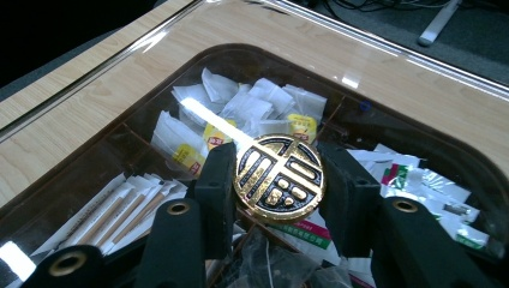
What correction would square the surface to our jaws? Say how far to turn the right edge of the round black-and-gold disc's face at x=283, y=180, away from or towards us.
turn it 4 deg away from us
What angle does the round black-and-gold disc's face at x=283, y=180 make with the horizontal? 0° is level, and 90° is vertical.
5 deg
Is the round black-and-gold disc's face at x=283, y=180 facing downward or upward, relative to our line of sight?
up
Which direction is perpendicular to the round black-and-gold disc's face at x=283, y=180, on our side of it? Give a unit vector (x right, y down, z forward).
x=-0.07, y=-0.59, z=-0.81
